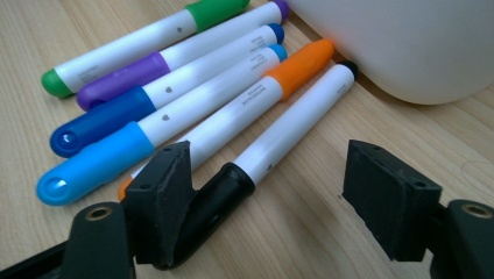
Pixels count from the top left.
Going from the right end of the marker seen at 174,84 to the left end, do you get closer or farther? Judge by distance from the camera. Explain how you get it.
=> Ends: left 51,148; right 281,28
Axis, right to left (right, down, forward): x=-0.79, y=0.53, z=-0.32
Result: closer
